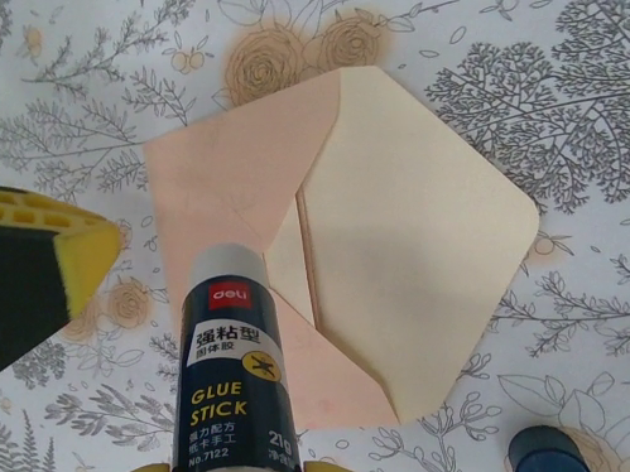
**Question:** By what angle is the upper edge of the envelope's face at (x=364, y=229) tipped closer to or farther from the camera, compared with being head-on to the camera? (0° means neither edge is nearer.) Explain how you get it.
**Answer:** Normal (right, down, forward): [-0.25, -0.03, -0.97]
Result: 2 degrees farther

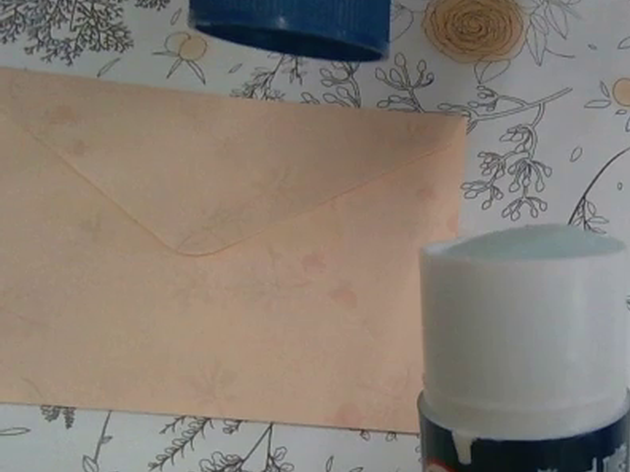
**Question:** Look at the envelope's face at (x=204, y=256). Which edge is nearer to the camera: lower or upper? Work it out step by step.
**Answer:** Normal (right, down, forward): [-0.19, -0.42, -0.89]
Result: lower

